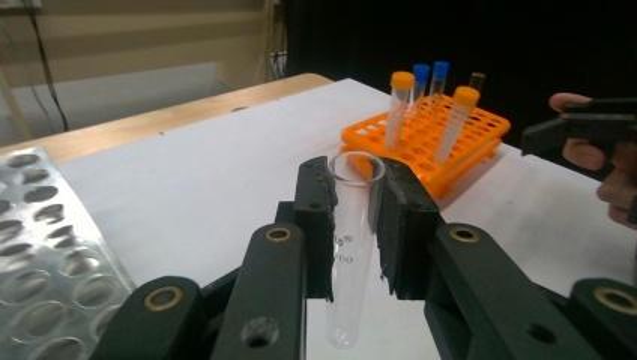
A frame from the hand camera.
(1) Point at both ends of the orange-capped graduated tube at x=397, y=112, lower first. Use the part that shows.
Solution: x=390, y=150 and x=404, y=72
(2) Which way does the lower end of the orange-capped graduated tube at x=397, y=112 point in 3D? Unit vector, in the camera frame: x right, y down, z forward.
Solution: (-0.03, 0.80, 0.60)
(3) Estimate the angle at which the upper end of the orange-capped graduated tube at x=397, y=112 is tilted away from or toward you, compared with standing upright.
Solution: 2° toward me
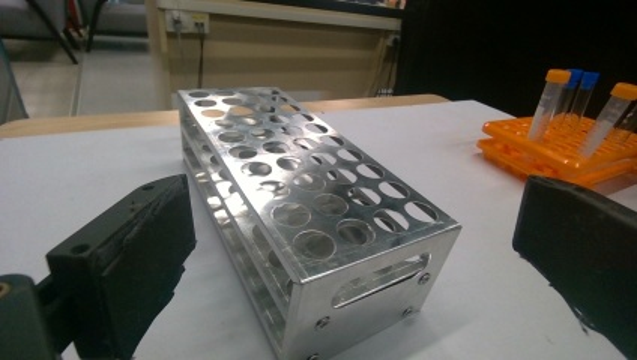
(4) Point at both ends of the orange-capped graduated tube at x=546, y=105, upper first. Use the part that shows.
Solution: x=561, y=69 and x=533, y=139
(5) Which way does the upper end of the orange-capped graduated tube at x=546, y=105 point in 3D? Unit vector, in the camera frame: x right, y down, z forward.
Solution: (0.06, -0.88, -0.48)
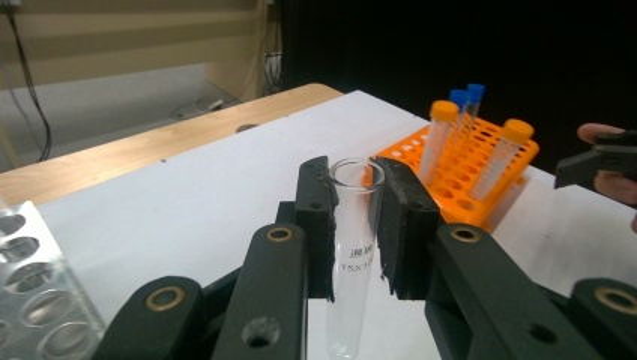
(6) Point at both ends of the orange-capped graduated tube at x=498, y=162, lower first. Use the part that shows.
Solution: x=476, y=199 and x=522, y=121
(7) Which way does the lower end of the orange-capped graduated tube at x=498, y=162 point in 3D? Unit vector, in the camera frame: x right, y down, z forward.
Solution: (-0.09, 0.73, 0.67)
